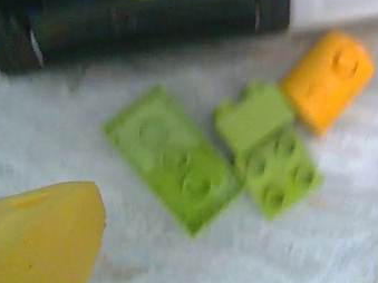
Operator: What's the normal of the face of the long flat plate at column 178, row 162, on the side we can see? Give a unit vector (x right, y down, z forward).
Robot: (-0.05, 0.00, -1.00)
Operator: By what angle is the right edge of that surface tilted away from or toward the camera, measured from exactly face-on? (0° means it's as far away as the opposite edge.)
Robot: Toward the camera by 4°.
